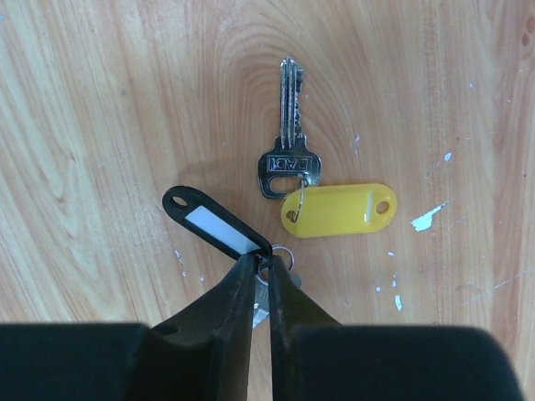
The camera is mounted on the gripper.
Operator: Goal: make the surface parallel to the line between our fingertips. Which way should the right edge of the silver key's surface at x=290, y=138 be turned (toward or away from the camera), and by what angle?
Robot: turn it 4° toward the camera
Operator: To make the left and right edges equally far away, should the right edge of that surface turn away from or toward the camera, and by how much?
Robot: turn it 6° toward the camera
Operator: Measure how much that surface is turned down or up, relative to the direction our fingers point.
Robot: 33° up
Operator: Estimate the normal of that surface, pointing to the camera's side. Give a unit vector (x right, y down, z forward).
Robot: [0.04, 0.24, -0.97]
